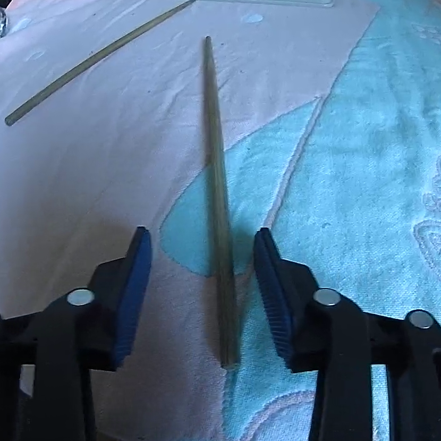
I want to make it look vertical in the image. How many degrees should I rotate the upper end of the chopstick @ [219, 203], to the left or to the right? Turn it 4° right.
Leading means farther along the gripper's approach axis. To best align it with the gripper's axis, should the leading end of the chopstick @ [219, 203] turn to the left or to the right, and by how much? Turn it 1° right.
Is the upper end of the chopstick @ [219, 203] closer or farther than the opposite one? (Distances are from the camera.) Farther.
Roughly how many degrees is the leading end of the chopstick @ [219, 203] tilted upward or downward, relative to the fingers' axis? 30° up.
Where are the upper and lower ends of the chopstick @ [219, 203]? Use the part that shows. [206, 36] and [229, 369]
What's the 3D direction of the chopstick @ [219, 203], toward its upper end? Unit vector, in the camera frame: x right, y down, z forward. (-0.06, -0.83, 0.56)
